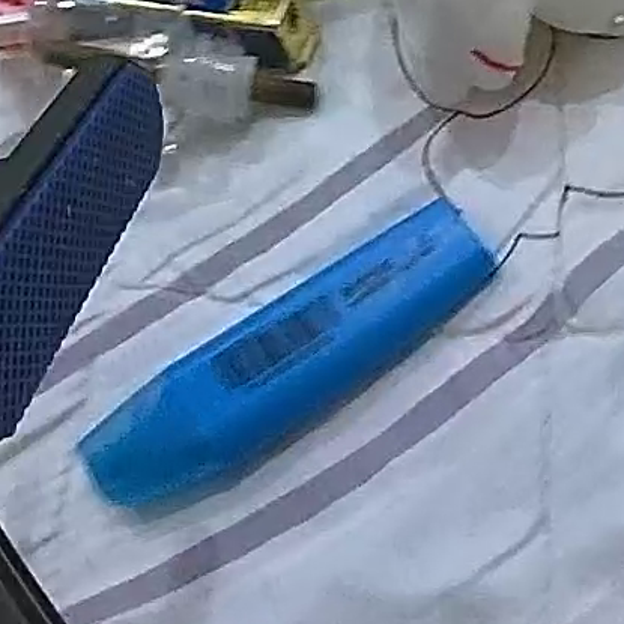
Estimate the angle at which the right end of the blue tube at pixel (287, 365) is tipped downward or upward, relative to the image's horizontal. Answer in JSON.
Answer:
{"direction": "up", "degrees": 34}
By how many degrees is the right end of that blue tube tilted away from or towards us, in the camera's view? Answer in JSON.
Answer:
{"direction": "towards", "degrees": 6}
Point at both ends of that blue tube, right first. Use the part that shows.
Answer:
(473, 230) and (97, 486)
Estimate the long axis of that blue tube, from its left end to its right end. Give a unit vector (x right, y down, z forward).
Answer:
(0.80, -0.60, -0.04)
